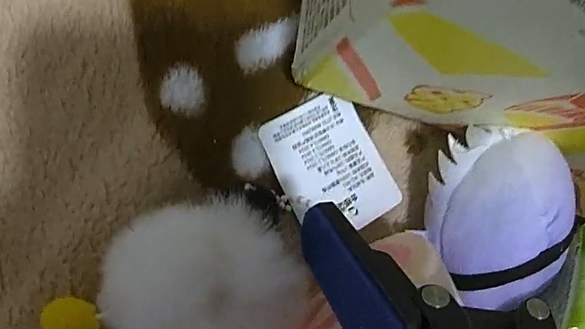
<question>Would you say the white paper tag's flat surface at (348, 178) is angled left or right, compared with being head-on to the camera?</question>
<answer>right</answer>
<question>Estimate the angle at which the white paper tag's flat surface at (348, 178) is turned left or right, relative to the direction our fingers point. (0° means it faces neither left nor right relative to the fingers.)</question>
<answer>left by 7 deg</answer>
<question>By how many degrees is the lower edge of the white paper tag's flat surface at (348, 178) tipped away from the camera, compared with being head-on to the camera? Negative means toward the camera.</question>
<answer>-10</answer>
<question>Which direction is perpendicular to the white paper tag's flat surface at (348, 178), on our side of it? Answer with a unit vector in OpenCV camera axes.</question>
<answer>x=0.28, y=-0.19, z=-0.94</answer>
